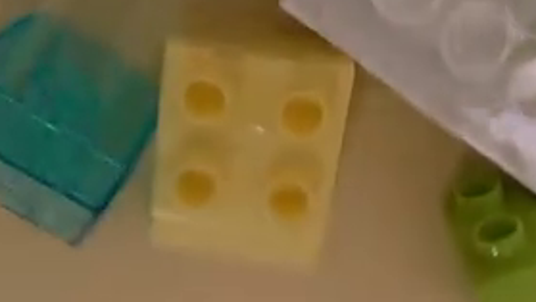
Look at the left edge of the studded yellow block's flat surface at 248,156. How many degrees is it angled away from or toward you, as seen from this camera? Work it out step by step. Normal (right, down, forward): [-0.07, 0.37, -0.92]
Result: away by 6 degrees
